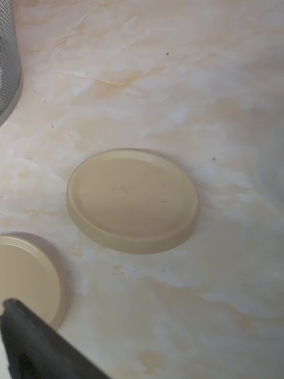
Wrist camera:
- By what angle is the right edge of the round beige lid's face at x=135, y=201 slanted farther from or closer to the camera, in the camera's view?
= 7 degrees farther
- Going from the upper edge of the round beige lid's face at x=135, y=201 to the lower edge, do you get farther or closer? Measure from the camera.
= closer
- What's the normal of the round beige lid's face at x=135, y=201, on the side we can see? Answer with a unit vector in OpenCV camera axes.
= (0.11, -0.43, -0.90)
